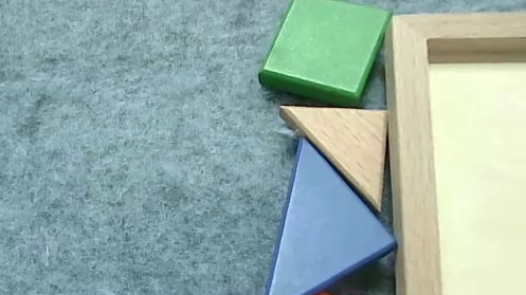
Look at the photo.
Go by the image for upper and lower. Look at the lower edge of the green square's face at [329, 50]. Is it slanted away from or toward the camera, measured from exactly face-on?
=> toward
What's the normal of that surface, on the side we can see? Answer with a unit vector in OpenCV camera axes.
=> x=-0.05, y=-0.45, z=-0.89
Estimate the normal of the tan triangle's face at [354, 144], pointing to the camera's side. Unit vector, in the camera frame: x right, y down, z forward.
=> x=-0.03, y=-0.44, z=-0.90
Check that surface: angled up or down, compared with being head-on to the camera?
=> up
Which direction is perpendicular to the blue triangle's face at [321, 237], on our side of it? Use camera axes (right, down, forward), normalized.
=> x=0.14, y=-0.59, z=-0.80
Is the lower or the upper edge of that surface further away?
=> upper
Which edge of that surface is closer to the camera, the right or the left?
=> left
